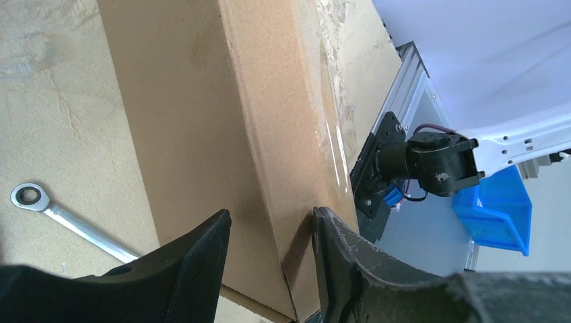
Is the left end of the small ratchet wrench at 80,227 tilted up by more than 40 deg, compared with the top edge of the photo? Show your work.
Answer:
Ends: left 15,188; right 135,262
Result: No.
